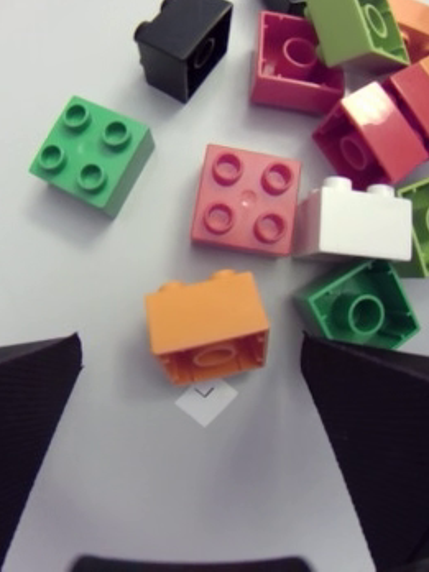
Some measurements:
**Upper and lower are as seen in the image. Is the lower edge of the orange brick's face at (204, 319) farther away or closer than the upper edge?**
closer

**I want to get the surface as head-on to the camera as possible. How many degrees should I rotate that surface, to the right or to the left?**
turn it 6° right

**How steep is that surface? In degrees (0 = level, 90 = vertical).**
26°

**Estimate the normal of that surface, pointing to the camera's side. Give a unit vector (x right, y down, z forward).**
[-0.08, -0.40, -0.91]

